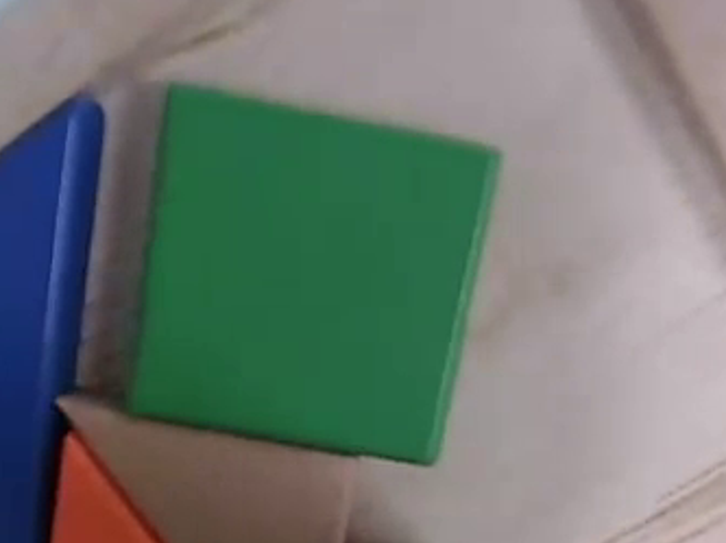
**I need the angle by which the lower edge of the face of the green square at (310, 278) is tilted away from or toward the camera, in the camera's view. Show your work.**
Normal (right, down, forward): [-0.03, 0.06, -1.00]
Result: Away by 4 deg

